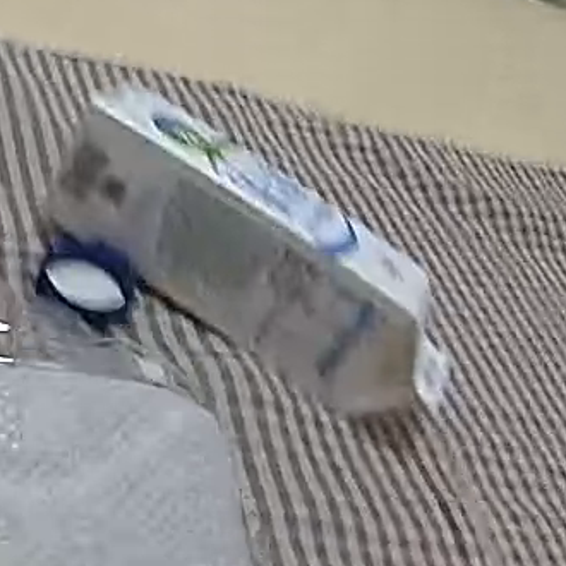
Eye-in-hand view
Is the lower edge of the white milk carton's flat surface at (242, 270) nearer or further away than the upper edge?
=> Further away
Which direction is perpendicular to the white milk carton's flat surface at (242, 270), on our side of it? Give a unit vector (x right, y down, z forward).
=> [-0.22, 0.31, -0.92]
